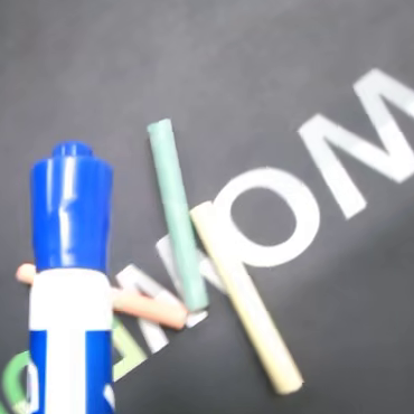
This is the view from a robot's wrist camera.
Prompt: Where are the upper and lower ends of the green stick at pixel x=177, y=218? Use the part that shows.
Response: x=158, y=120 and x=196, y=313

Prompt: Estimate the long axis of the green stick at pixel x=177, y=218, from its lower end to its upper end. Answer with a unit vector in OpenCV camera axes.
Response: (-0.20, -0.98, 0.05)

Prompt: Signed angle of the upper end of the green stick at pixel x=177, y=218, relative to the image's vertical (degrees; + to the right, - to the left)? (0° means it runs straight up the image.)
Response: -11

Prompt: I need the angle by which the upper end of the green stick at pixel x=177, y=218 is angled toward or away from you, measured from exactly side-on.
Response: 2 degrees away from me

